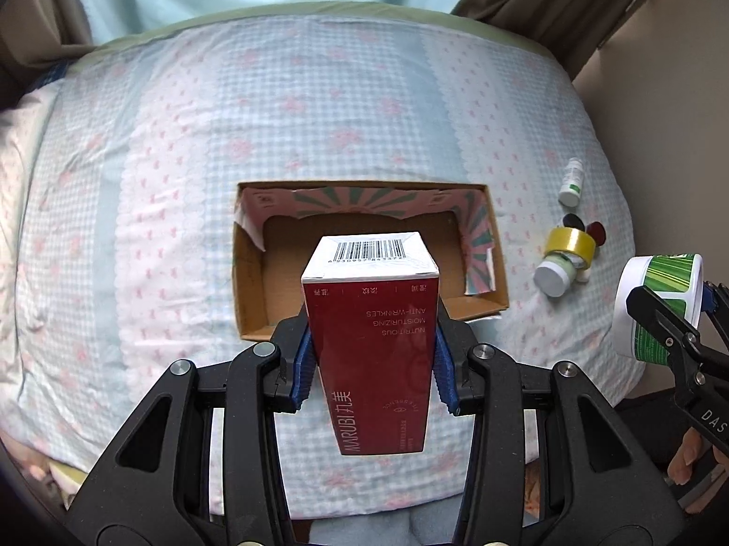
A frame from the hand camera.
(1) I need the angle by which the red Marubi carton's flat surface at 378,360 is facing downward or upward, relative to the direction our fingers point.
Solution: 0°.
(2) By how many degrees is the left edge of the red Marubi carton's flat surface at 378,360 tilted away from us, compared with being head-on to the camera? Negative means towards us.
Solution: 0
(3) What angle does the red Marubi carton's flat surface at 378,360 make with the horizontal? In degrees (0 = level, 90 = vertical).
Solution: 33°.
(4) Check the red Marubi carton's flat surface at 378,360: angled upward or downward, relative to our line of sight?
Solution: Downward.
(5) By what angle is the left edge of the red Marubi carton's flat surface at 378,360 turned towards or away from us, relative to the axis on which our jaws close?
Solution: Away from us by 1°.
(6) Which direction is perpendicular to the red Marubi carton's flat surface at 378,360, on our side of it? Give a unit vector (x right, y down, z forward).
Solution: [-0.04, 0.43, -0.90]
